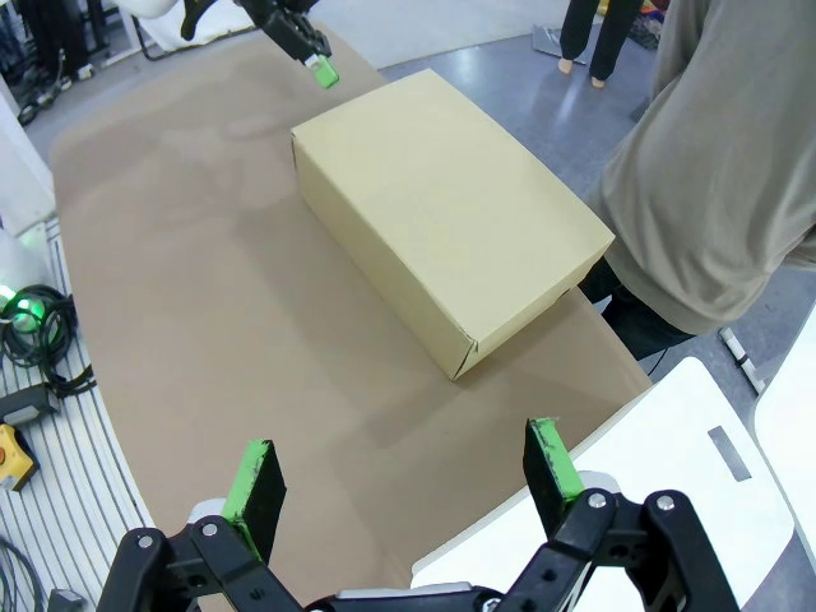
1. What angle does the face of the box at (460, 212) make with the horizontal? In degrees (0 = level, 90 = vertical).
0°
